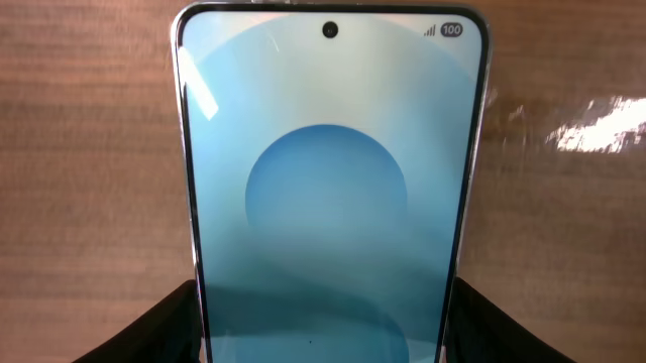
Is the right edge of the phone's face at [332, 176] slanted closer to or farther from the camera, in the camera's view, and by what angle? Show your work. Normal (right, down, forward): [-0.03, 0.28, -0.96]
Result: 0°
